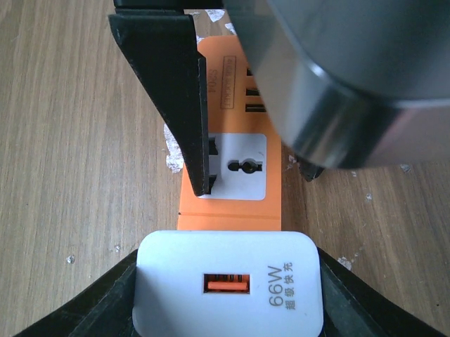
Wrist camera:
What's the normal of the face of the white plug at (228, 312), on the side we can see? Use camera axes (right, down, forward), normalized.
(-0.05, -0.24, -0.97)
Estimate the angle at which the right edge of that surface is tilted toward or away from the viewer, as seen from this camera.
2 degrees toward
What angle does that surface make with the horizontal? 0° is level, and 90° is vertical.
3 degrees
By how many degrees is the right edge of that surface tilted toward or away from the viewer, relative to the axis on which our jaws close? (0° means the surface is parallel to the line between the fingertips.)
2 degrees toward
